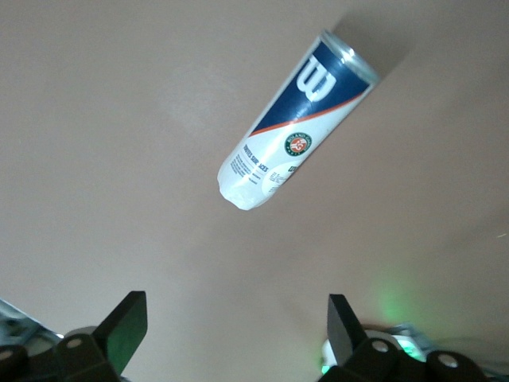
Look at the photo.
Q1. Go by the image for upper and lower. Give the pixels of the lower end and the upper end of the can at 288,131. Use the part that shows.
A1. 228,200 and 356,53

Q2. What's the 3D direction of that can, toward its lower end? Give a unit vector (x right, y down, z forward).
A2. (-0.58, 0.63, 0.52)

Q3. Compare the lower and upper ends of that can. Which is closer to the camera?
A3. the upper end

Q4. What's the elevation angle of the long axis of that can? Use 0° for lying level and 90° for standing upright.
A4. 0 degrees

